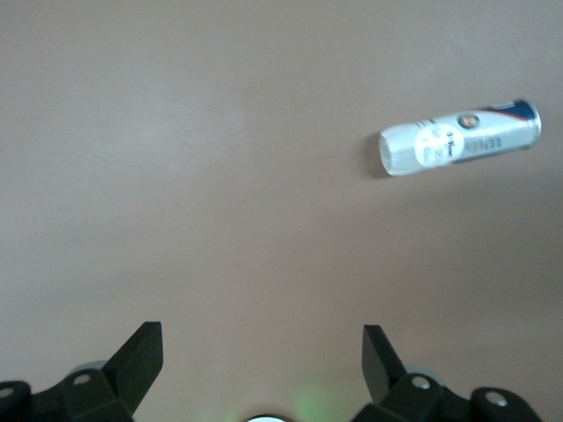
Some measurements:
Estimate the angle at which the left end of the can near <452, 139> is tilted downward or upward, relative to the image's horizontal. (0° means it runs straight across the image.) 13 deg downward.
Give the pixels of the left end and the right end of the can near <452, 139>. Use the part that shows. <380, 156> and <540, 120>
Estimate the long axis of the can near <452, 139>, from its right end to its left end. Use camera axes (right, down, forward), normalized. (-0.97, 0.22, 0.06)
